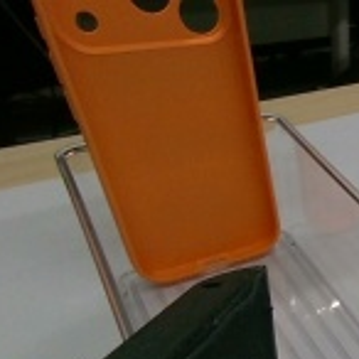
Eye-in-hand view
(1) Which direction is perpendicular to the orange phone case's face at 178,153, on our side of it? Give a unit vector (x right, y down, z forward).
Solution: (0.21, 0.31, -0.93)
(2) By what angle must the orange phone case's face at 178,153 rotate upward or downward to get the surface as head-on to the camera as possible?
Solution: turn it up by 17 degrees
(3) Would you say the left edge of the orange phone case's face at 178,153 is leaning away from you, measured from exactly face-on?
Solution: no
